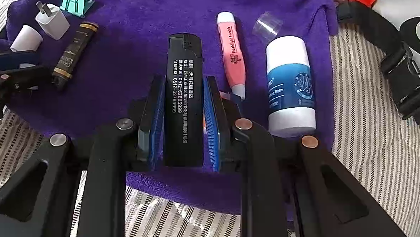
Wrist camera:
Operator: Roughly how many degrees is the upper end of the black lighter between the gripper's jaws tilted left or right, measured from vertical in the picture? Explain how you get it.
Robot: Ends: upper <185, 33>; lower <182, 166>
Result: 1° right
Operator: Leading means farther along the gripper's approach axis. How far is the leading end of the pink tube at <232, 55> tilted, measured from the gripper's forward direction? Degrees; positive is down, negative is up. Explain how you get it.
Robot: Ends: upper <223, 12>; lower <240, 99>
Axis, lower to upper (right, down, forward): [-0.10, -0.96, 0.25]
Fingers: [-0.11, -0.63, 0.77]
Result: -36
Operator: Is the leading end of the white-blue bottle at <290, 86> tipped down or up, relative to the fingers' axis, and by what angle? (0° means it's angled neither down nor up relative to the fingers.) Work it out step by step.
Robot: Ends: upper <286, 36>; lower <291, 136>
Axis, lower to upper (right, down, forward): [0.12, -0.96, 0.25]
Fingers: [-0.11, -0.63, 0.77]
Result: 37° up
